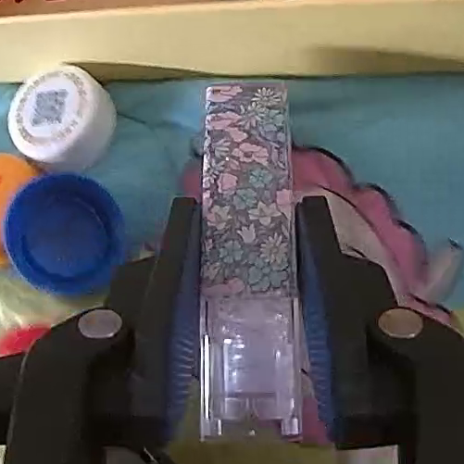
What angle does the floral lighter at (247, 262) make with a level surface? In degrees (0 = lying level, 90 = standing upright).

3°

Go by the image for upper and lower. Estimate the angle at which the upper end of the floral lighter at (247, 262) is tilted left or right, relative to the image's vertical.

2° left

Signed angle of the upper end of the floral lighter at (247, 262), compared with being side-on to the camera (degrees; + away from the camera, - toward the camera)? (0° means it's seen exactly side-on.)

14

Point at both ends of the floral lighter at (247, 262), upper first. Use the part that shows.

(242, 81) and (253, 440)

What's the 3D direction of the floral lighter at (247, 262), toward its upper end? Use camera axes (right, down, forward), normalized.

(-0.02, -0.96, 0.27)

